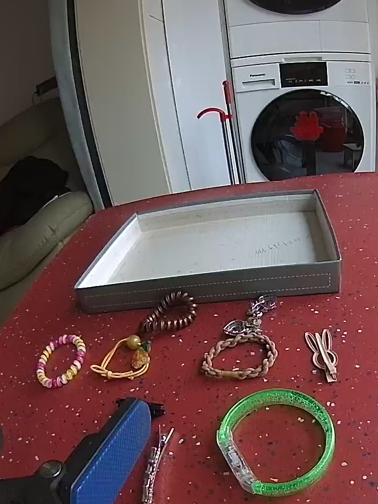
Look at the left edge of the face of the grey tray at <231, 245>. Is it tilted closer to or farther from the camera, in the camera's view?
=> farther
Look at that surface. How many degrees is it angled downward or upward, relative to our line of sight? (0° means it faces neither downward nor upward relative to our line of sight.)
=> up by 63 degrees
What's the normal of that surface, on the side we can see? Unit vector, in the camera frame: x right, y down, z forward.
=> x=-0.25, y=-0.87, z=-0.43
